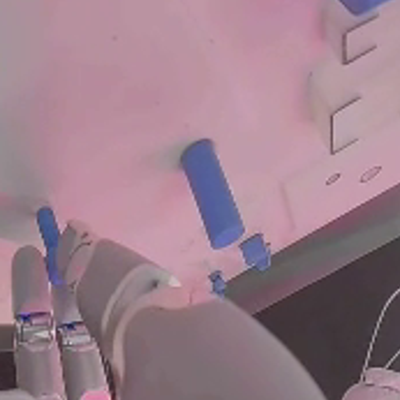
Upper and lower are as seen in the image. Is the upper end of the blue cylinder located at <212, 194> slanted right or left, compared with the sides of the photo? left
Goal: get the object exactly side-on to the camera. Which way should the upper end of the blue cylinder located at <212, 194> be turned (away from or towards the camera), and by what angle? turn it towards the camera by 33°
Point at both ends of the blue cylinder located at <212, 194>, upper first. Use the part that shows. <192, 144> and <231, 244>
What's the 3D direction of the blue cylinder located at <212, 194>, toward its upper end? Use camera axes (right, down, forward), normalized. x=-0.34, y=-0.76, z=0.54
